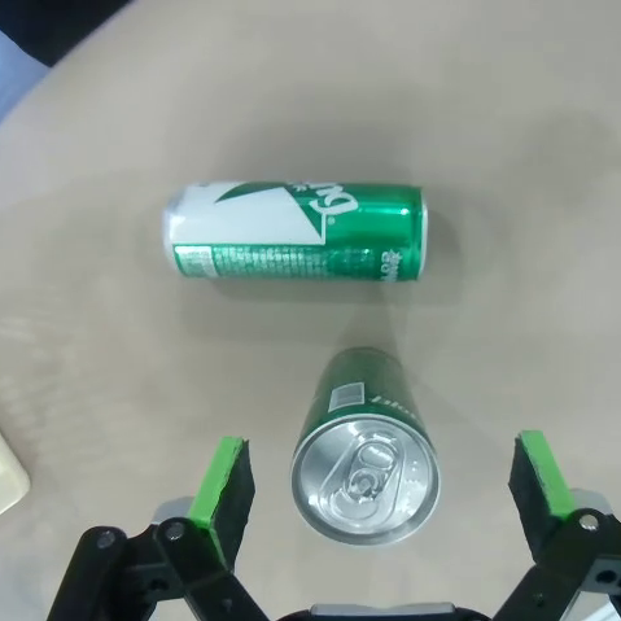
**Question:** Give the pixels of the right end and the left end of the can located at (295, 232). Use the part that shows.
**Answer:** (426, 236) and (163, 231)

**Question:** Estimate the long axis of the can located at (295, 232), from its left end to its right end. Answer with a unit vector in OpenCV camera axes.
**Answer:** x=0.99, y=0.04, z=-0.12

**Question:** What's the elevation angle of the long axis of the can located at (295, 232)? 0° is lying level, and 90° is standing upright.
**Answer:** 1°

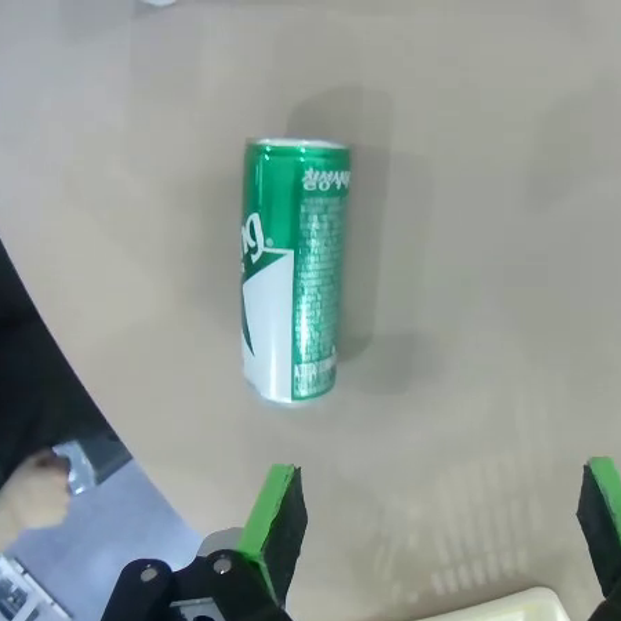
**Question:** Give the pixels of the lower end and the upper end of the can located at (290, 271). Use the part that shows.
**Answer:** (289, 403) and (296, 140)

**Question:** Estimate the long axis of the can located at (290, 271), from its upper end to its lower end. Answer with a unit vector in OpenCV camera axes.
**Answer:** x=-0.02, y=0.94, z=0.35

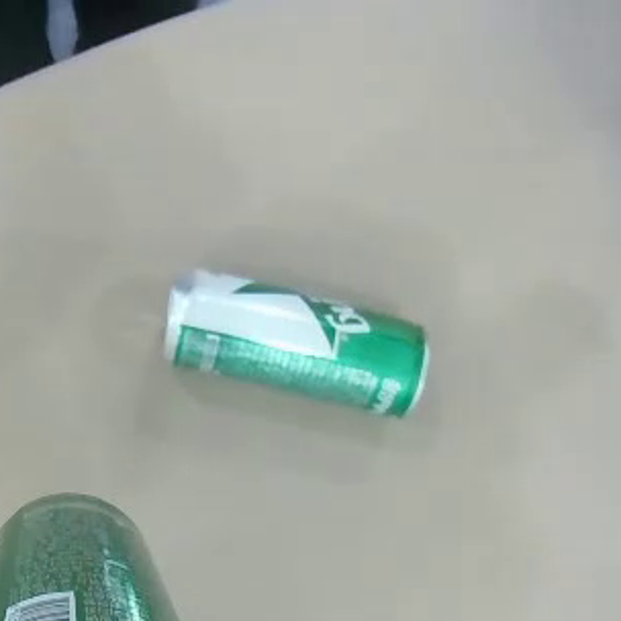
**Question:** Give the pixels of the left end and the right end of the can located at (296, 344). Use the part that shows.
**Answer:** (166, 312) and (425, 380)

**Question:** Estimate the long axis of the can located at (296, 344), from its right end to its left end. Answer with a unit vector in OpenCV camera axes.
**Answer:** x=-0.96, y=-0.24, z=-0.15

